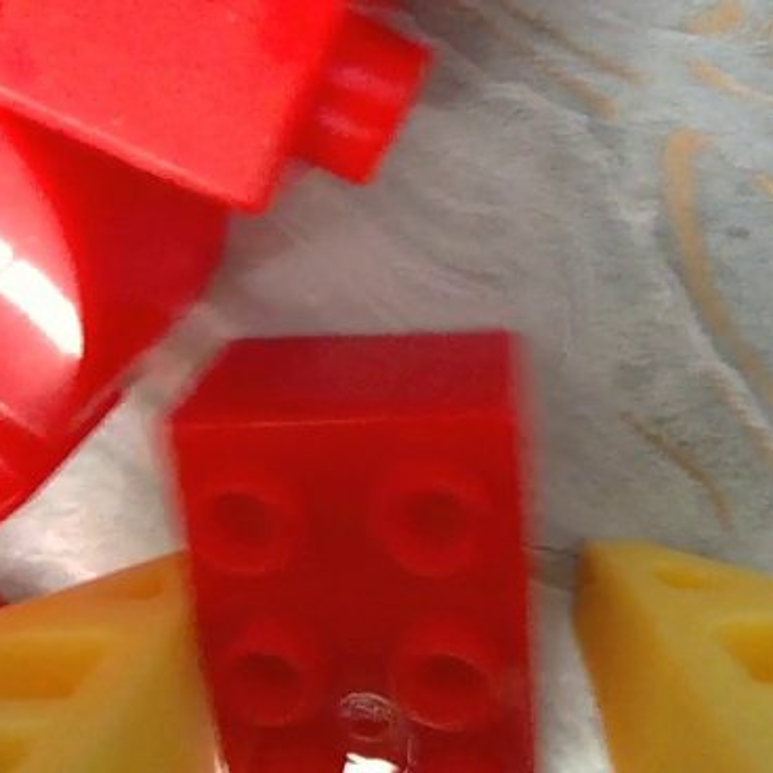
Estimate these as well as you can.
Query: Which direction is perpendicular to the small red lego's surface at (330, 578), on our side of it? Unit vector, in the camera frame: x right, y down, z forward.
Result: x=-0.14, y=0.41, z=-0.90
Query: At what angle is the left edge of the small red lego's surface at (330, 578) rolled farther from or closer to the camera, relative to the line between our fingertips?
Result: farther by 7 deg
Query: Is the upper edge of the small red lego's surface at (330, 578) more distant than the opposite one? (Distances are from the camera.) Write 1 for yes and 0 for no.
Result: 0
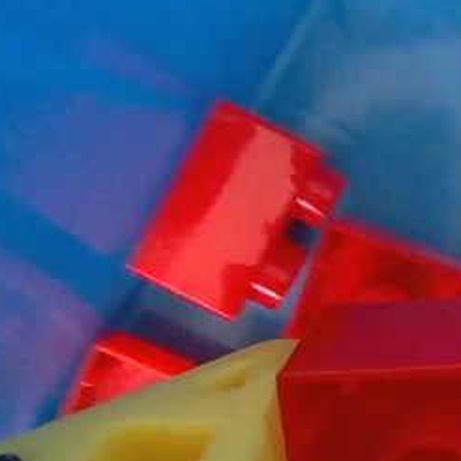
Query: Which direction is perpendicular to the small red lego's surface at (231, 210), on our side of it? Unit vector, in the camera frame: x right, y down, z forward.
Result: x=-0.15, y=0.08, z=-0.99
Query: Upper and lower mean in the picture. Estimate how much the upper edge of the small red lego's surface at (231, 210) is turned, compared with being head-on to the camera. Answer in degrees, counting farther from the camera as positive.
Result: -3
